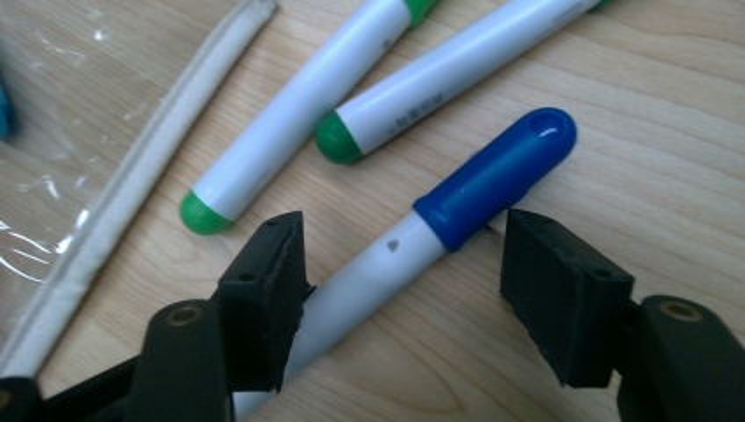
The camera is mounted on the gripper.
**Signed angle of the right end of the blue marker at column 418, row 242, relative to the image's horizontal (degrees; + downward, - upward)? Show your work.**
Ends: right column 569, row 117; left column 273, row 361
Result: -40

